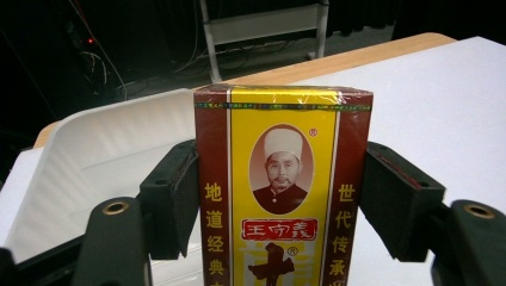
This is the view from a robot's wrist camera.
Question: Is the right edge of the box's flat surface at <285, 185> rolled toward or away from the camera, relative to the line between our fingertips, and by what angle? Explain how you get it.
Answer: Normal (right, down, forward): x=-0.01, y=0.21, z=-0.98
Line between the fingertips: x=1.00, y=0.00, z=0.00
Result: 1° toward.

